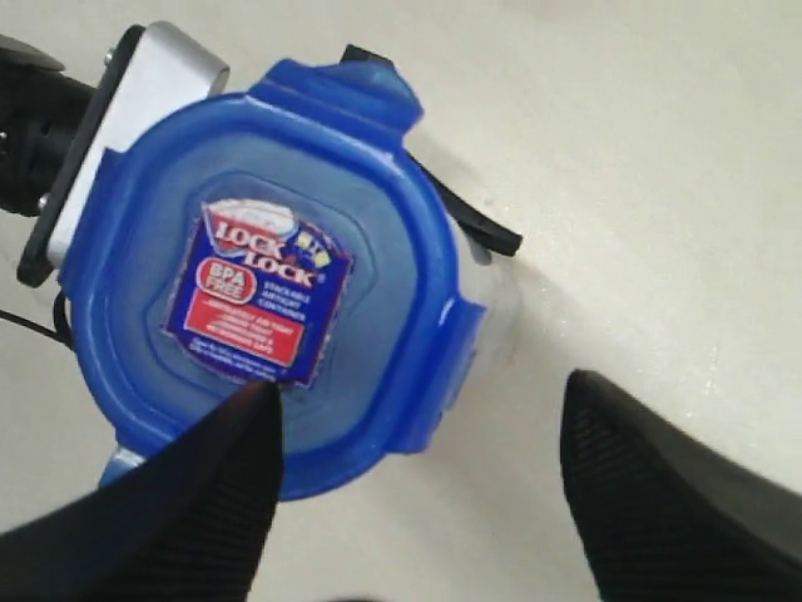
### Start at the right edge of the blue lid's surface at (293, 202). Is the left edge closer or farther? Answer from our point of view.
farther

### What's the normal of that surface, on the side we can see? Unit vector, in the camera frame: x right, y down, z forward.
x=-0.23, y=-0.02, z=-0.97

